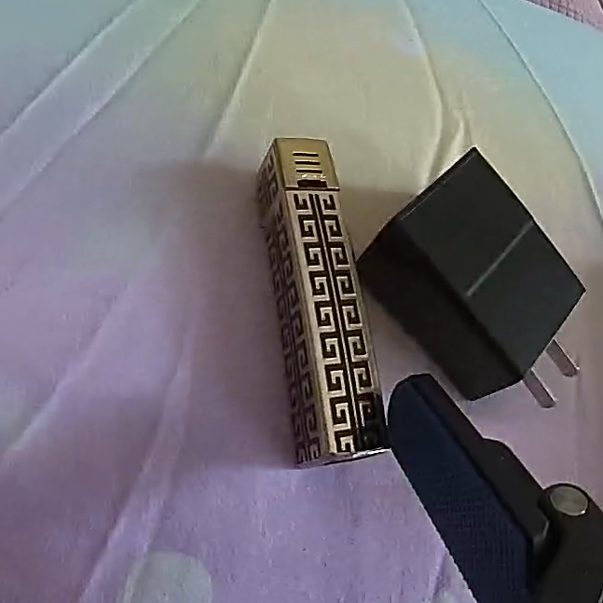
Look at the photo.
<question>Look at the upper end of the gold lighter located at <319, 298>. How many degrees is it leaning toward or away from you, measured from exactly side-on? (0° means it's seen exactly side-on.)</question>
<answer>22° away from me</answer>
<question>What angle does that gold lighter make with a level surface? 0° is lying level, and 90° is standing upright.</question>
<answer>1°</answer>
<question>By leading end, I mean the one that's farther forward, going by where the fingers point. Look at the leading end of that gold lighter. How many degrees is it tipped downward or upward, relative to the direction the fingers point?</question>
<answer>44° upward</answer>
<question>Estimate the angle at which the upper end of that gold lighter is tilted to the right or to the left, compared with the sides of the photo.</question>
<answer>12° to the left</answer>
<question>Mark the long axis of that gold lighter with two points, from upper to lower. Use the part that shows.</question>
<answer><281, 137> and <348, 460></answer>
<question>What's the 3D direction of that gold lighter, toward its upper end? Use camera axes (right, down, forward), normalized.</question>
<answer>(-0.19, -0.92, 0.35)</answer>
